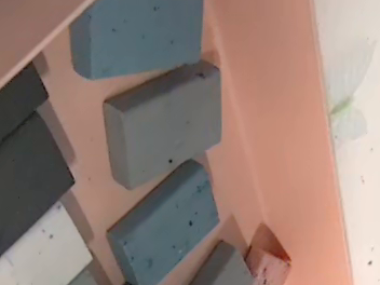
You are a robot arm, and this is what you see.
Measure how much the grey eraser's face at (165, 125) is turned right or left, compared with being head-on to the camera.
right by 44°
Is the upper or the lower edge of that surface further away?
lower
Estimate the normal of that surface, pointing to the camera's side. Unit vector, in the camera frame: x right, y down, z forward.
x=0.68, y=0.32, z=-0.66
